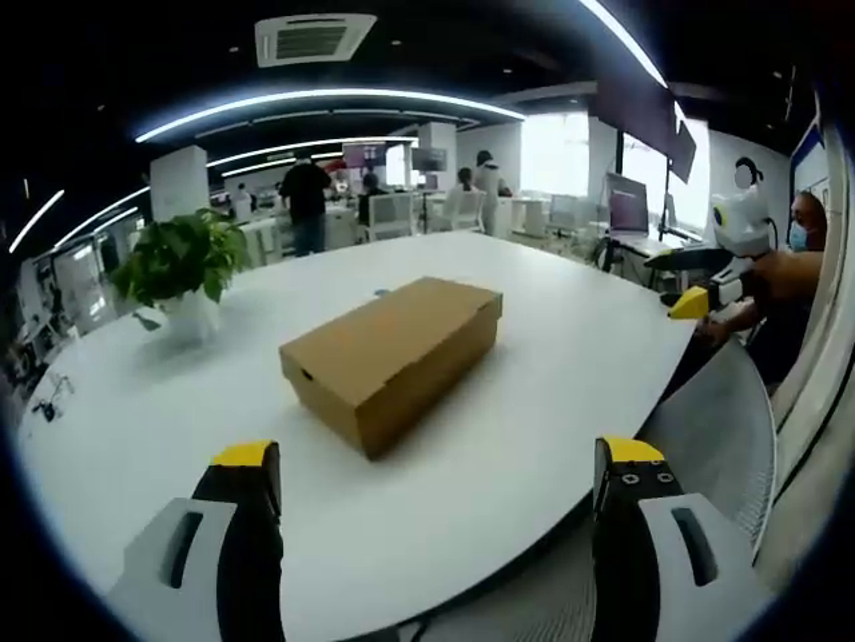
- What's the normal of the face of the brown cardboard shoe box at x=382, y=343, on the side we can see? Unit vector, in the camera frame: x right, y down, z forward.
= (-0.03, -0.88, -0.47)
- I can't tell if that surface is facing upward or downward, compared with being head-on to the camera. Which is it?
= Up
